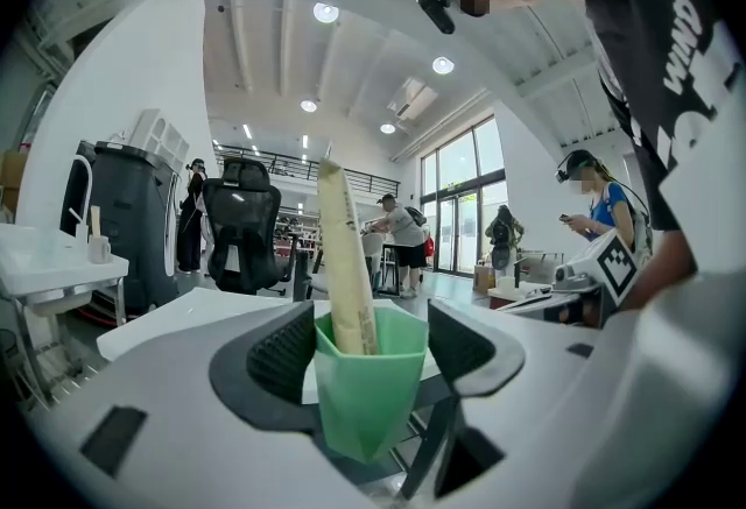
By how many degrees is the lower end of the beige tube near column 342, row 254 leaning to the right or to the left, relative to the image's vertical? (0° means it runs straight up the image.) 9° right
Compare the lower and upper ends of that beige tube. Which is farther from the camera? upper
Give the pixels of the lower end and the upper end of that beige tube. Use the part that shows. column 361, row 357 and column 330, row 157
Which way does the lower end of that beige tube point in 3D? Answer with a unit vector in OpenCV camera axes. [0.19, 0.98, -0.10]
